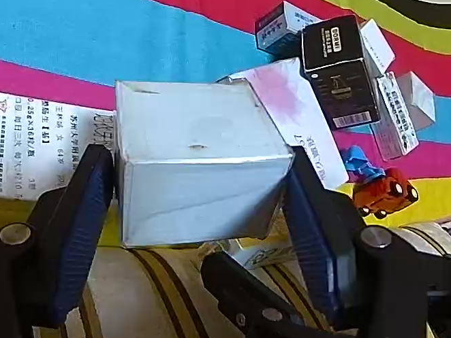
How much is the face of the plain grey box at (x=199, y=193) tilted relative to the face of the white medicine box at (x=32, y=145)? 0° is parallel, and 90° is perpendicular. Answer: 55°
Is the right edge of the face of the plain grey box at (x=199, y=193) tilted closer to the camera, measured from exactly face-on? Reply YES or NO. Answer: NO
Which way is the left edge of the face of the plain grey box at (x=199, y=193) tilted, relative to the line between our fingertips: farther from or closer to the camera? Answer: closer
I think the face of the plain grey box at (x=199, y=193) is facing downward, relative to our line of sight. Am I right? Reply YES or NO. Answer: YES
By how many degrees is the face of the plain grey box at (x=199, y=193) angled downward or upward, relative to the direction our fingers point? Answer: down by 7°
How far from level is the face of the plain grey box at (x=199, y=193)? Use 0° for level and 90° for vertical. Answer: 55°
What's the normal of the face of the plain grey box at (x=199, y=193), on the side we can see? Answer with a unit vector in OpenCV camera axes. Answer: [0.21, 0.63, -0.75]
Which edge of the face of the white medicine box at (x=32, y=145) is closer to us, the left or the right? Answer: left
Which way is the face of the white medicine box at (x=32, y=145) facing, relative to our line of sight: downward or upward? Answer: up
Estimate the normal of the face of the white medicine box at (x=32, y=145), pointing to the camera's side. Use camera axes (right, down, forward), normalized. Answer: [0.60, -0.21, -0.77]
